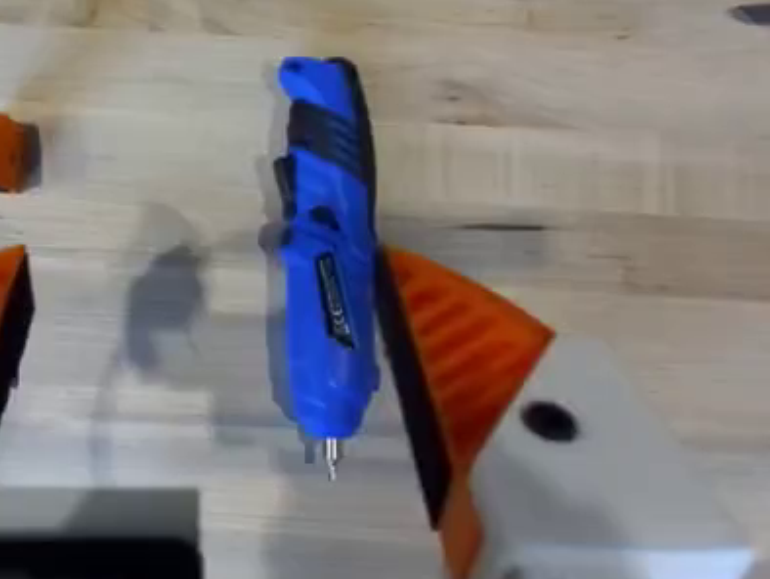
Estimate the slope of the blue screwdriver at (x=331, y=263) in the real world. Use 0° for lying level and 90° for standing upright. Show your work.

Ends: upper (x=326, y=55); lower (x=336, y=478)
Axis, lower to upper (right, down, forward): x=-0.02, y=-1.00, z=0.02
Up: x=0.24, y=0.02, z=-0.97
Result: 3 degrees.

